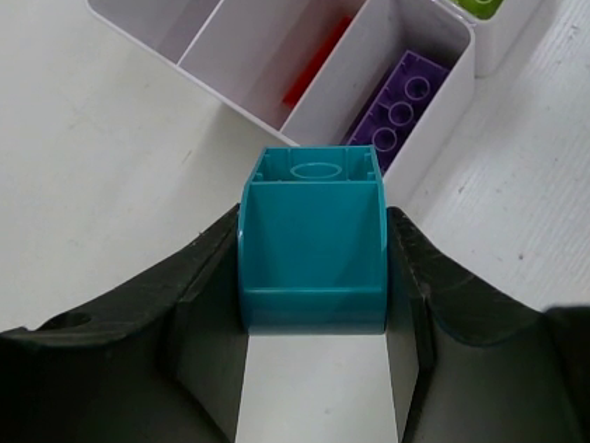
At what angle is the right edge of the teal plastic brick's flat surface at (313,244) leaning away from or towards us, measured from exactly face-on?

towards by 3°

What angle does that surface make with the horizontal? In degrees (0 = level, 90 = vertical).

14°

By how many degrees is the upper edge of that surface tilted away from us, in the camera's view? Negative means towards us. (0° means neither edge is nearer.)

3

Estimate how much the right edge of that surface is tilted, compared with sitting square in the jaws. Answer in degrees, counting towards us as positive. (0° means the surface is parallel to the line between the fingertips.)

0

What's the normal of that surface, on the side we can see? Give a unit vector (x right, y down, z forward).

(-0.09, -0.10, -0.99)

